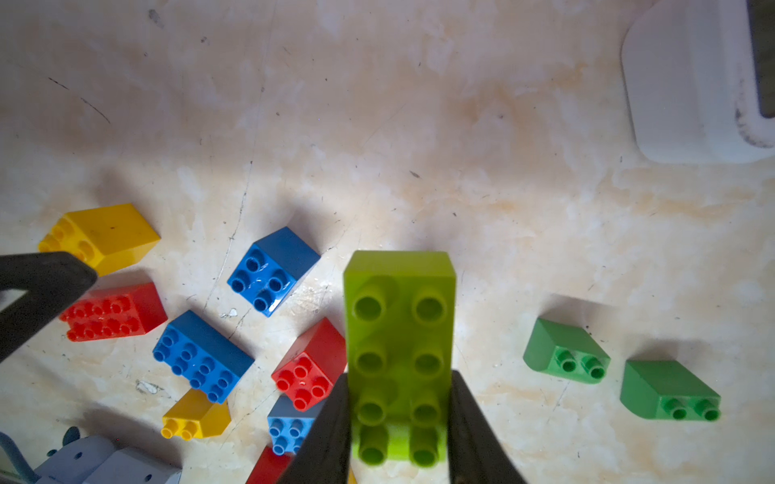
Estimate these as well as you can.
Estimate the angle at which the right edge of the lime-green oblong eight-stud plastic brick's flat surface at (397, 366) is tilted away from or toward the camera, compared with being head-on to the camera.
3° toward
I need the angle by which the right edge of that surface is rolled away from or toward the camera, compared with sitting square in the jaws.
3° toward
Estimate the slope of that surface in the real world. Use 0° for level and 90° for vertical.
5°
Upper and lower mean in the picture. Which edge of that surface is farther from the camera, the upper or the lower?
lower
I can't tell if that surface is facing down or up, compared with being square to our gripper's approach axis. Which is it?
up
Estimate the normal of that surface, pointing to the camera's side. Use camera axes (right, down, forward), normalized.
[-0.07, 0.19, -0.98]
